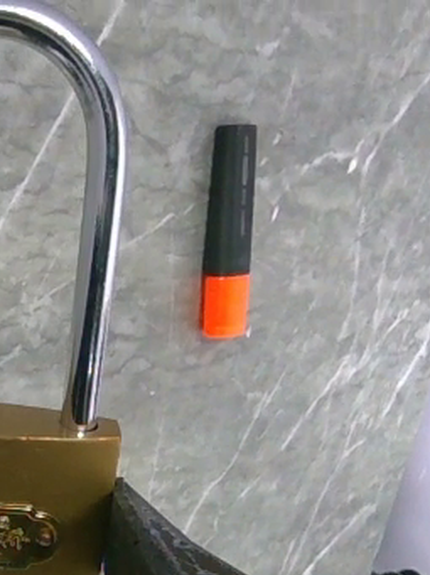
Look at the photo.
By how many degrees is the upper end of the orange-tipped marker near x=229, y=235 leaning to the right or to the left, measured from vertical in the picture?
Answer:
to the right by 4°
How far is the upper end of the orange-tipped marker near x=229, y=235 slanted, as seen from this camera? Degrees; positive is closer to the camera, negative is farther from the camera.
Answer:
3
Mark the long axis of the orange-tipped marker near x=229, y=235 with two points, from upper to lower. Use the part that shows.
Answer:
x=237, y=125 and x=222, y=338
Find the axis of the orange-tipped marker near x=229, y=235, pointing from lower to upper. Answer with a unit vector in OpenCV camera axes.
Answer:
(0.05, -0.99, -0.13)
